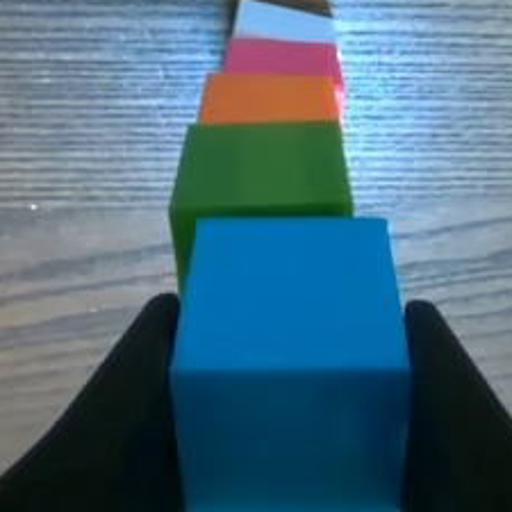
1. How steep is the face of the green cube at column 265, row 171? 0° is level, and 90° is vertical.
81°
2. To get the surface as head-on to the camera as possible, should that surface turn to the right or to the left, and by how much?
turn it right by 1°
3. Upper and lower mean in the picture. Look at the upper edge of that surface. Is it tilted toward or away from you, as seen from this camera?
away
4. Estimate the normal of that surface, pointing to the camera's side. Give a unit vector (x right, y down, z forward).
[-0.02, -0.72, -0.70]
